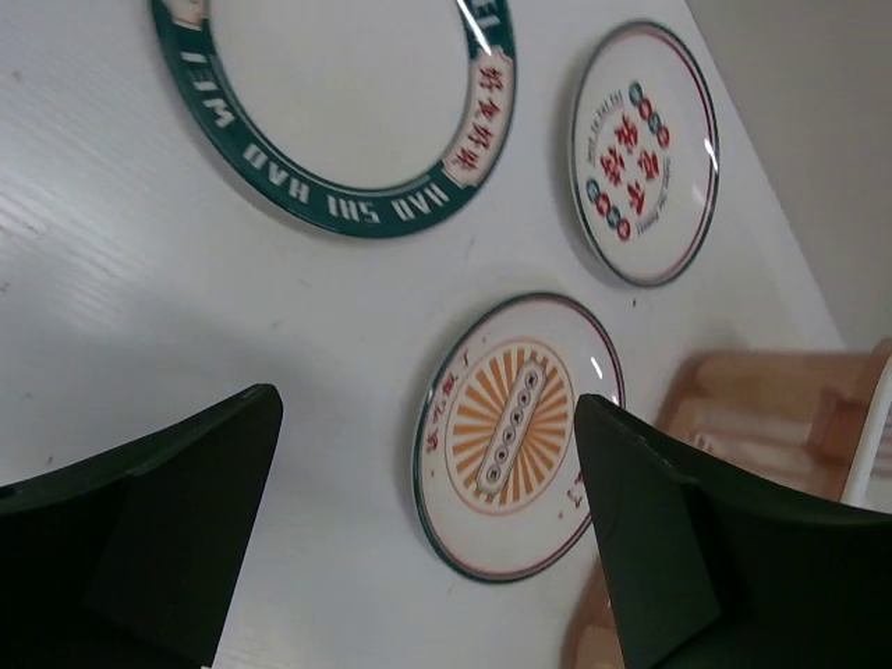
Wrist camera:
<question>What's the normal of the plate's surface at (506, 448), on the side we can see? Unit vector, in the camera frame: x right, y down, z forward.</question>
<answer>(0.60, 0.09, -0.79)</answer>
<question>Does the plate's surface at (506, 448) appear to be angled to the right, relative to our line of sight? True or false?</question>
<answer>true</answer>
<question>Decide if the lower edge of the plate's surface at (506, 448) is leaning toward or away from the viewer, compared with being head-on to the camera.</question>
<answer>away</answer>
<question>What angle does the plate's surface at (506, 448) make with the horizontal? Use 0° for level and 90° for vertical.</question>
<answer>0°</answer>
